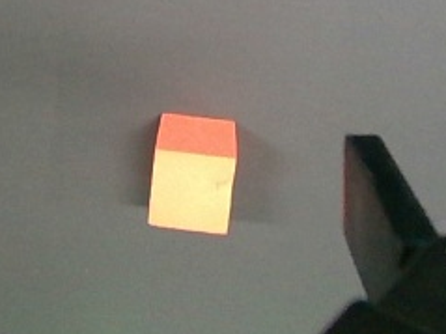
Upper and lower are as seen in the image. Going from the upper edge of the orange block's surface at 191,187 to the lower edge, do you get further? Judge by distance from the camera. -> Yes.
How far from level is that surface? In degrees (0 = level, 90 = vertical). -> 2 degrees.
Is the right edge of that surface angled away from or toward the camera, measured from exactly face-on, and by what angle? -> Toward by 4 degrees.
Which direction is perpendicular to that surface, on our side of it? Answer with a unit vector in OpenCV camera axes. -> (-0.02, 0.50, -0.86)
